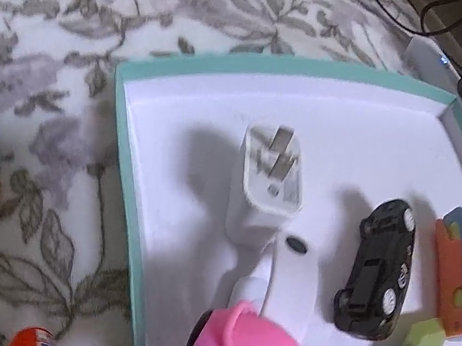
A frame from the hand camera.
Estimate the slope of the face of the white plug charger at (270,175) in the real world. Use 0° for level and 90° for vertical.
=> 2 degrees.
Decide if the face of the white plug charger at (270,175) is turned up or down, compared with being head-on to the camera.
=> Up.
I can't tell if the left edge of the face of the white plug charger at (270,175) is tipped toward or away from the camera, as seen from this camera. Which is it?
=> Toward.
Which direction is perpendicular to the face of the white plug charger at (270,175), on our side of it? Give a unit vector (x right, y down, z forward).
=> x=0.16, y=-0.48, z=-0.86
